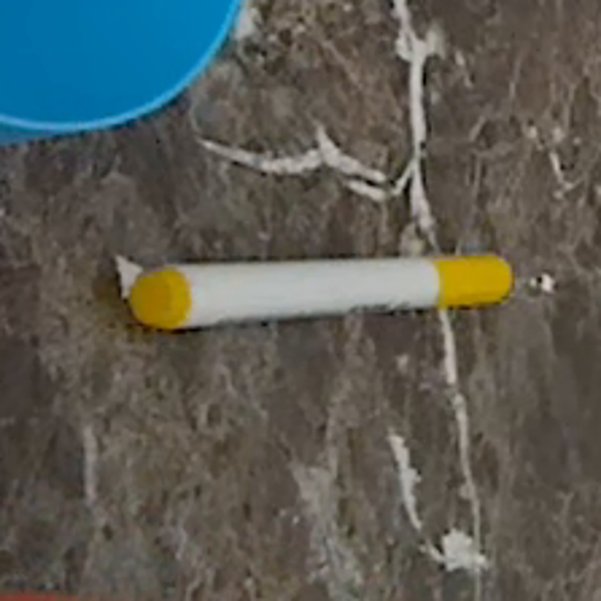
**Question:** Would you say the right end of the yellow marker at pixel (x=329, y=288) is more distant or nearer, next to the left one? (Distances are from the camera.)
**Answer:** more distant

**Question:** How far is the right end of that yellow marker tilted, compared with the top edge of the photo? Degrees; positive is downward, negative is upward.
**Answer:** -3

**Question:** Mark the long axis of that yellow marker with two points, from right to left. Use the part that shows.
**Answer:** (x=513, y=279) and (x=130, y=297)

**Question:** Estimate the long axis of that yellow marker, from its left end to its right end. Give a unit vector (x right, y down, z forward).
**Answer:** [0.68, -0.03, 0.74]

